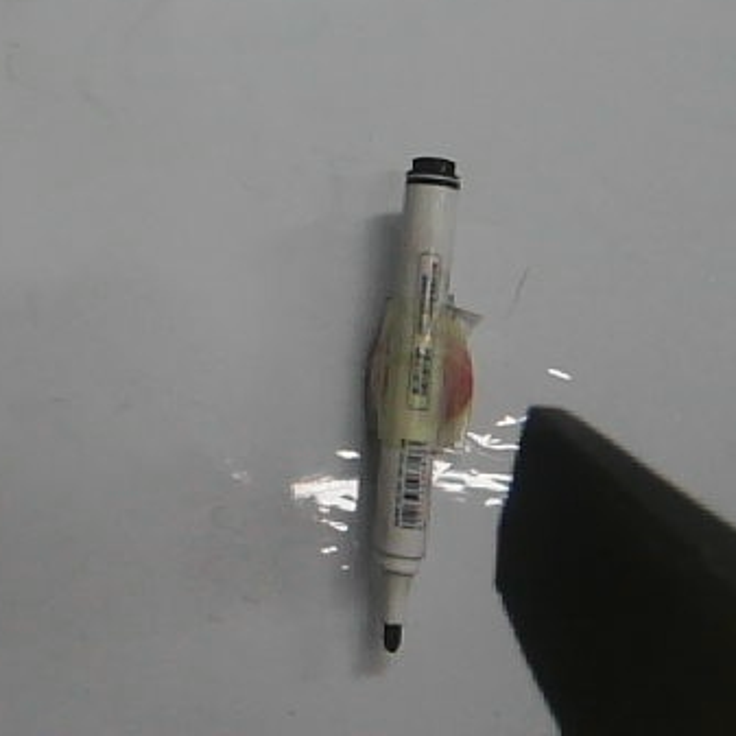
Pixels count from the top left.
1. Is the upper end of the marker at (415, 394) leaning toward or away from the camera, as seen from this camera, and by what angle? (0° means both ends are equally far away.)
0 degrees
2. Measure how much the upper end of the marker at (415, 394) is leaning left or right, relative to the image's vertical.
6 degrees right
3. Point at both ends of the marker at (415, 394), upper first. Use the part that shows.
(439, 158) and (389, 651)
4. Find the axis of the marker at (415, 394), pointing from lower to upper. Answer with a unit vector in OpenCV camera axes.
(0.13, -0.99, 0.01)
